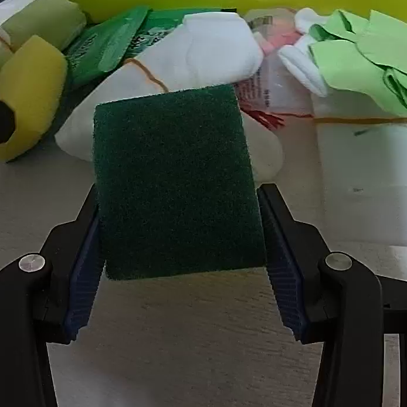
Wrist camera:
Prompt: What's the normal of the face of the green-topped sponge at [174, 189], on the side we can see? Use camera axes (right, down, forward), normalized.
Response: (-0.06, -0.11, -0.99)

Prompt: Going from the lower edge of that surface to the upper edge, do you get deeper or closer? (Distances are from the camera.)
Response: Deeper.

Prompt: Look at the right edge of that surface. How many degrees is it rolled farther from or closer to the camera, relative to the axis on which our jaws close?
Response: Closer to the camera by 7°.

